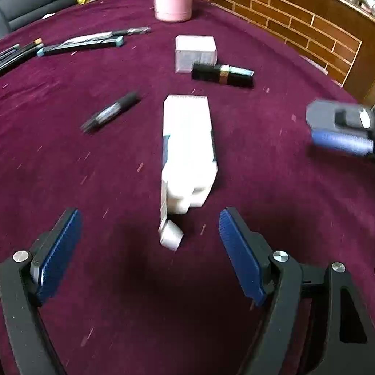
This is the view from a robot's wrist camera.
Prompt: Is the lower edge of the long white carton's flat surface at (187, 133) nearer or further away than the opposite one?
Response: Nearer

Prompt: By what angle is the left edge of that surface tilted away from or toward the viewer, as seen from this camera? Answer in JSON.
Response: {"direction": "toward", "degrees": 4}

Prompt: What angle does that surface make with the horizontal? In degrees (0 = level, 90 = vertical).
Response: 1 degree

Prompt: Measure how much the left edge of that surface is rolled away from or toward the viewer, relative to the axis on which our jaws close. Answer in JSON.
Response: {"direction": "away", "degrees": 6}

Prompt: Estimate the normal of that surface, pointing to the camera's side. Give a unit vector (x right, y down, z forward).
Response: [0.06, -0.44, -0.89]

